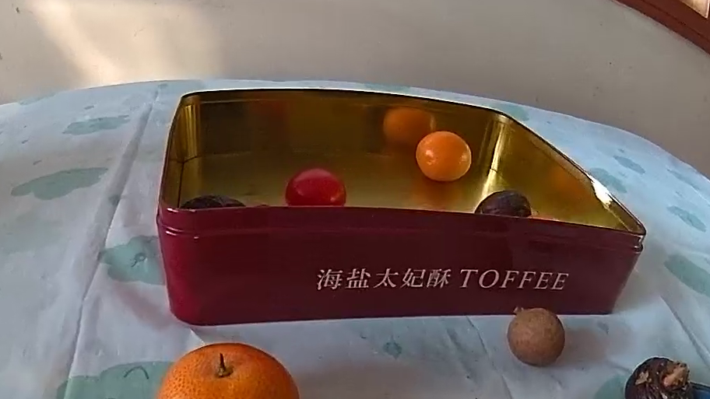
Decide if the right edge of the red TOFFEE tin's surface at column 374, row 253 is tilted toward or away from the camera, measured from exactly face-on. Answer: away from the camera
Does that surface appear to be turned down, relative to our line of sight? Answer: yep
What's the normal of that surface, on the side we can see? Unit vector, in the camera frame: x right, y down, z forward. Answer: (0.24, 0.43, -0.87)
